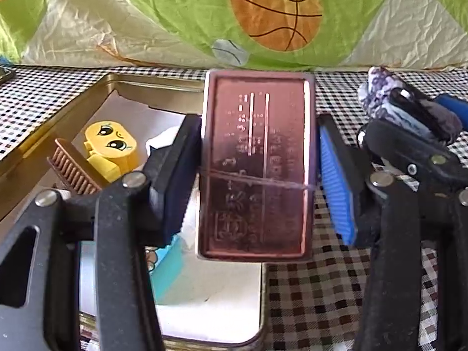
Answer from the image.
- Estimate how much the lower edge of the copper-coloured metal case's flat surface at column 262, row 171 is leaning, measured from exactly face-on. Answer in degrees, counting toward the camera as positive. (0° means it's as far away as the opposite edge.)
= 4
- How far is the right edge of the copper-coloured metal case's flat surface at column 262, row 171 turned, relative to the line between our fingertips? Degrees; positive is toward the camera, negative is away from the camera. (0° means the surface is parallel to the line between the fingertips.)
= 0
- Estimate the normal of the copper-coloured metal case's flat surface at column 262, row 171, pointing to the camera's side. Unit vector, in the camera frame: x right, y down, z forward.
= x=-0.06, y=-0.06, z=-1.00
